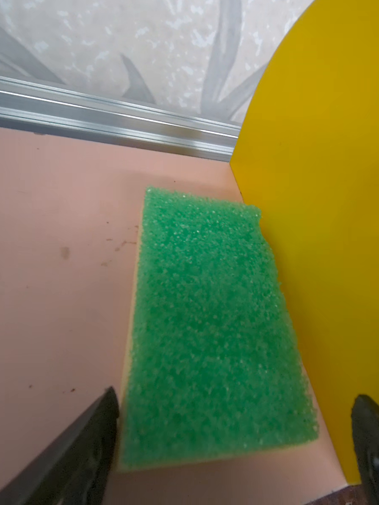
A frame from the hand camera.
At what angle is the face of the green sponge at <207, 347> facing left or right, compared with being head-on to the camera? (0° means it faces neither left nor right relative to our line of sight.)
Right by 17 degrees.
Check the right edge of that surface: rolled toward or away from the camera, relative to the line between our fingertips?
Away.
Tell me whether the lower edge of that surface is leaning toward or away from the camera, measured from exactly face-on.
Toward.
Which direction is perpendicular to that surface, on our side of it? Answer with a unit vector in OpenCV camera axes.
x=0.23, y=-0.62, z=-0.75
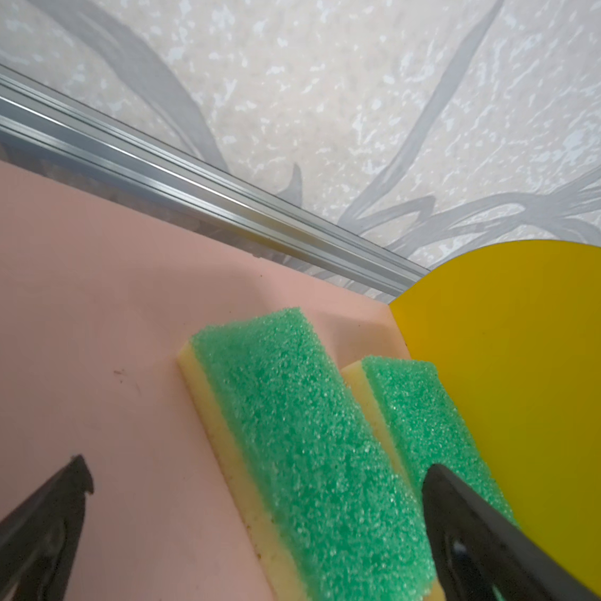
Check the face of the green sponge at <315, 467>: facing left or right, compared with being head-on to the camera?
Right.
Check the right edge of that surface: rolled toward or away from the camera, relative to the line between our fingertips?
Away.
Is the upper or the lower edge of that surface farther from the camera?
Upper.
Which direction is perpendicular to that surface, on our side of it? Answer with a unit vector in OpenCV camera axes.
x=0.60, y=-0.56, z=-0.57
